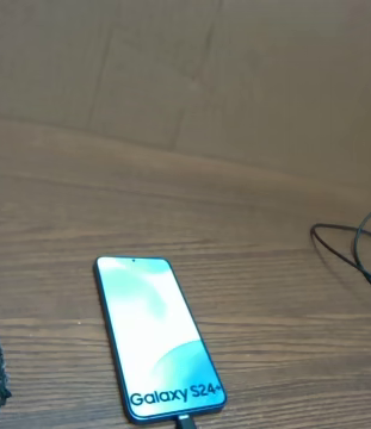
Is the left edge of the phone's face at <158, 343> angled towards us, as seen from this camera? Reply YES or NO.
YES
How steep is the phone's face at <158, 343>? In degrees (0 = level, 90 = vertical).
1 deg.
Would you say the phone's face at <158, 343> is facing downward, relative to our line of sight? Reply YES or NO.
NO
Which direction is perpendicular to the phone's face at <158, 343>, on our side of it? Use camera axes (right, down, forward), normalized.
[0.32, -0.81, -0.49]
